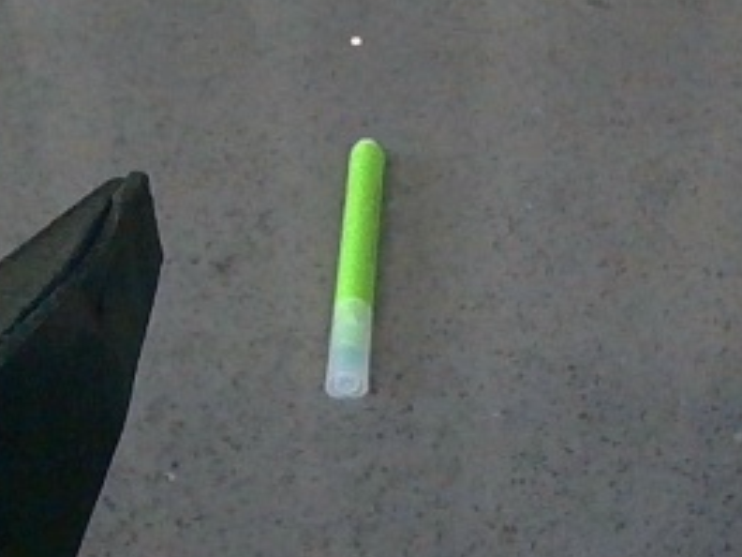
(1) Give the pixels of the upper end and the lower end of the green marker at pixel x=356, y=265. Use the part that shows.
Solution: x=368, y=139 and x=344, y=398
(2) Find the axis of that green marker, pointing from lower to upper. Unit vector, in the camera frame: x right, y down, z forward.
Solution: [0.05, -0.73, 0.68]
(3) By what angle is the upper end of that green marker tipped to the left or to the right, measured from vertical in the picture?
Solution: to the right by 5°
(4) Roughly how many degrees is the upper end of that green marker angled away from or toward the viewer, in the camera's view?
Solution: away from the viewer by 44°
